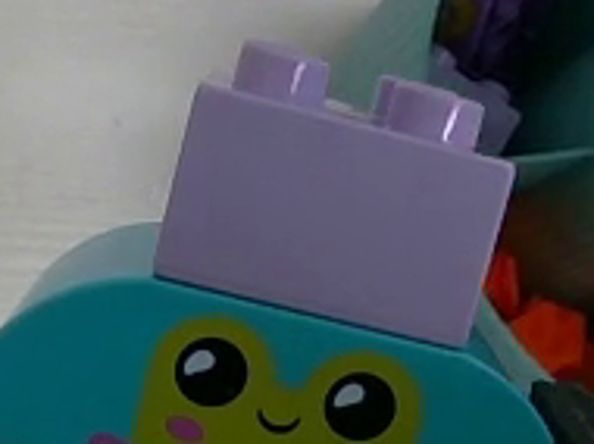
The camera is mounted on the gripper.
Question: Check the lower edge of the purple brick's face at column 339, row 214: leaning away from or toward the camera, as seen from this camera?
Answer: away

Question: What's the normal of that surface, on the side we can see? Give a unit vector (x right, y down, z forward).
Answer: x=0.03, y=0.18, z=-0.98

